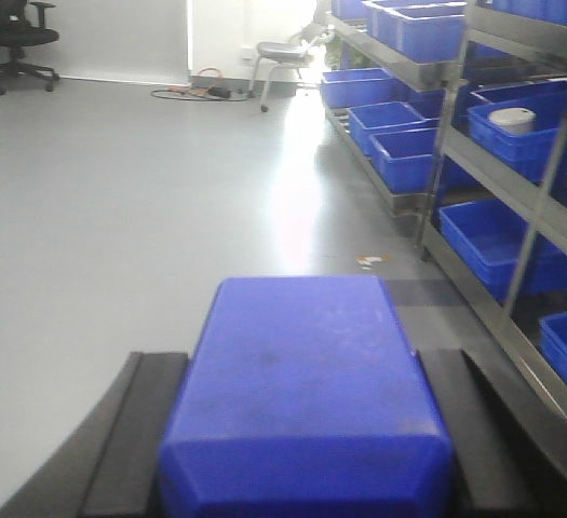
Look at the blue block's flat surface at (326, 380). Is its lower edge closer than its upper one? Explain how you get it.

Normal (right, down, forward): [-0.02, -0.87, -0.48]
Result: yes

